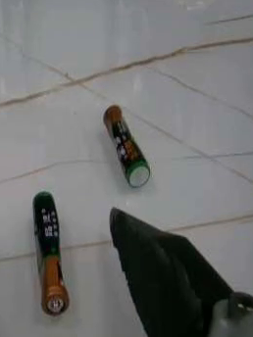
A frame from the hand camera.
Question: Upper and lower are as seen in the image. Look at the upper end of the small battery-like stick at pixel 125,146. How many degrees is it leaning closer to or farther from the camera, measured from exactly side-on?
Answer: Farther by 50 degrees

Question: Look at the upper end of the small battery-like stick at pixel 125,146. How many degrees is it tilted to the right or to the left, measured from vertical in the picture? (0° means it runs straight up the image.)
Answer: Left by 24 degrees

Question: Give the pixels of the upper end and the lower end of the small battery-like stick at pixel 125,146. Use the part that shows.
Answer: 109,108 and 142,184

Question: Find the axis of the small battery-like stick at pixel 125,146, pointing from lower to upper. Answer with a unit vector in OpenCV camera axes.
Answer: x=-0.32, y=-0.60, z=0.73

